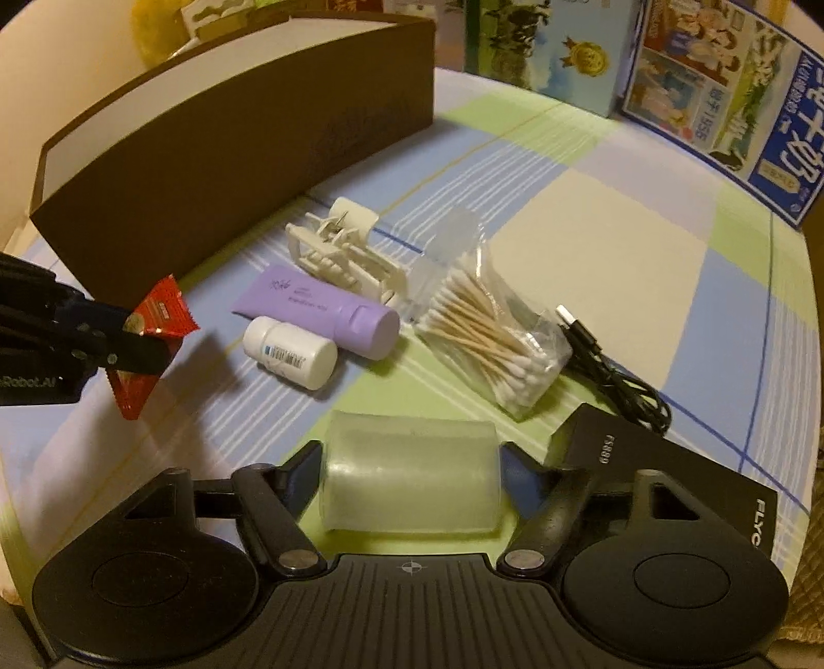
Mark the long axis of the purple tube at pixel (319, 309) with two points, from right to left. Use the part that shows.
(396, 341) and (243, 277)

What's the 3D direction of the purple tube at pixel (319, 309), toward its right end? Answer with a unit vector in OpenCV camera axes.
x=0.81, y=0.32, z=-0.48

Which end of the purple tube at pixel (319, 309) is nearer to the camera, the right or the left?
the right end

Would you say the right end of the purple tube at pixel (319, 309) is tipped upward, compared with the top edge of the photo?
no

